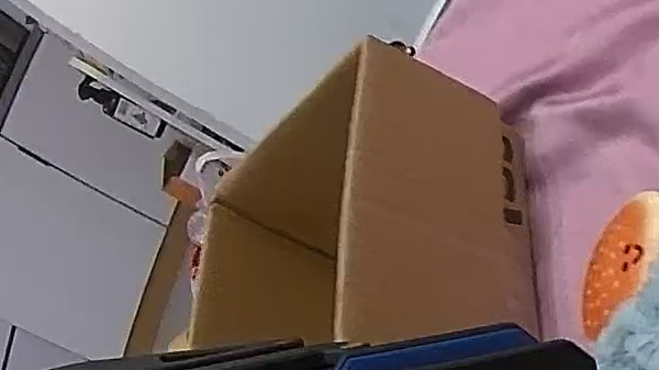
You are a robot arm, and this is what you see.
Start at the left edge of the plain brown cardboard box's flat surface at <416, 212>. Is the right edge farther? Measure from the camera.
Yes
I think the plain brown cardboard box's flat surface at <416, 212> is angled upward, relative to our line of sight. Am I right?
Yes
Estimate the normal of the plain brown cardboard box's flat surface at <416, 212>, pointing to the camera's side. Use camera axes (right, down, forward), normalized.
x=0.49, y=-0.50, z=-0.72
